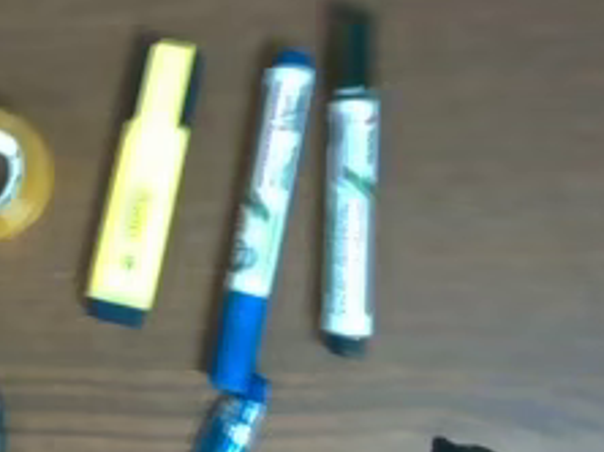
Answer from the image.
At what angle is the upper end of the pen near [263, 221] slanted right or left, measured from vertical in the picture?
12° right.
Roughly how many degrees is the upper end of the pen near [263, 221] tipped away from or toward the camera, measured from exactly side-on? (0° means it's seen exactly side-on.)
7° away.
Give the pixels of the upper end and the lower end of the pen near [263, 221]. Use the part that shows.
[298, 51] and [226, 392]
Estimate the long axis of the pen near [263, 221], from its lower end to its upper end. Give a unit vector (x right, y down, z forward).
(0.20, -0.97, 0.12)
